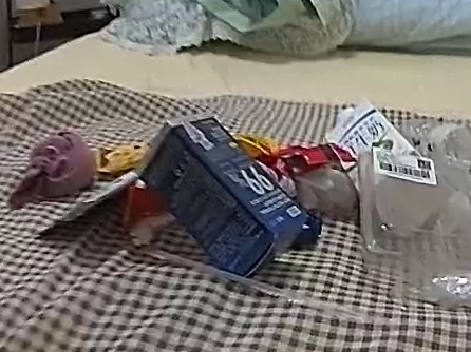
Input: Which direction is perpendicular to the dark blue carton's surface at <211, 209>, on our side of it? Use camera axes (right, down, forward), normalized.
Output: x=-0.51, y=0.18, z=-0.84
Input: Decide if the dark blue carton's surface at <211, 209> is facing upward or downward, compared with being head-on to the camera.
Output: Down
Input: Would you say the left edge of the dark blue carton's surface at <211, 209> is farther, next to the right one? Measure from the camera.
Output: Yes
